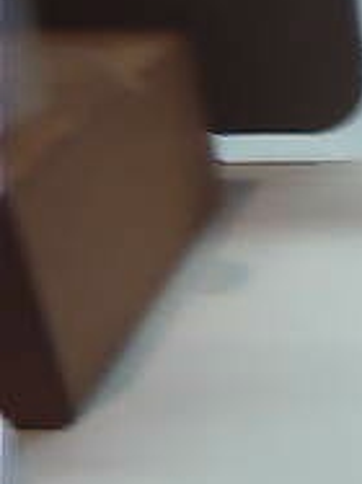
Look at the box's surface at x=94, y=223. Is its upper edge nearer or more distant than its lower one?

more distant

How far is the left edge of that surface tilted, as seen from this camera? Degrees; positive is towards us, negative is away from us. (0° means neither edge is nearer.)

70

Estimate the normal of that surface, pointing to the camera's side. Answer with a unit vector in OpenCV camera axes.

[0.95, -0.08, -0.29]

